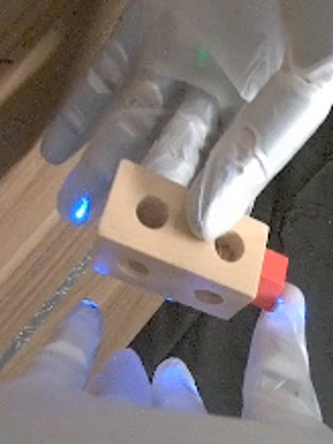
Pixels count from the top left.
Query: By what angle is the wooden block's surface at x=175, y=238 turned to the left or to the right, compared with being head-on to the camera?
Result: to the right by 5°
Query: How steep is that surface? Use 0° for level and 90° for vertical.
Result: 82°
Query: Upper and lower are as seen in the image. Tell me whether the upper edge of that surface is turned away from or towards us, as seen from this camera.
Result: away from us
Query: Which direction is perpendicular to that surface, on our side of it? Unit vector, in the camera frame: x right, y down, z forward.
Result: [0.06, -0.41, -0.91]
